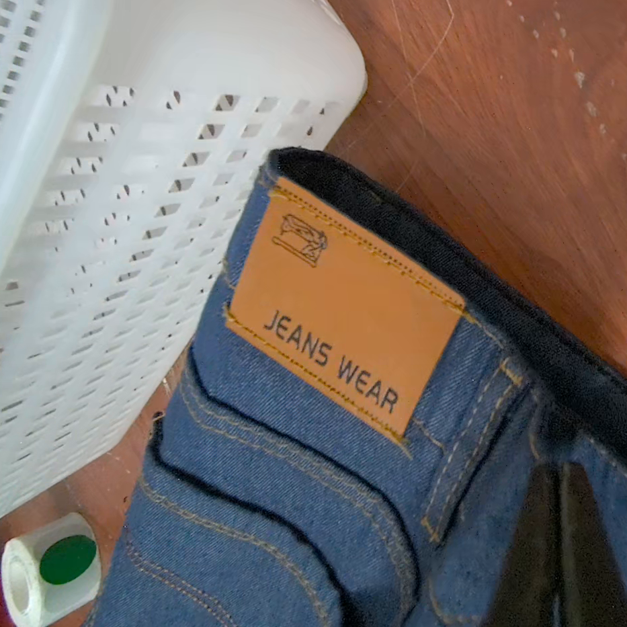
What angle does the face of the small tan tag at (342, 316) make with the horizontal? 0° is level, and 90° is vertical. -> 19°
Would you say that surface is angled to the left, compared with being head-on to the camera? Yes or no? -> yes
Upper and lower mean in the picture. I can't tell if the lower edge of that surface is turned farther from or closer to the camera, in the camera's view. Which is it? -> farther from the camera
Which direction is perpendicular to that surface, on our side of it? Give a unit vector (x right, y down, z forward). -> [-0.56, 0.33, -0.76]
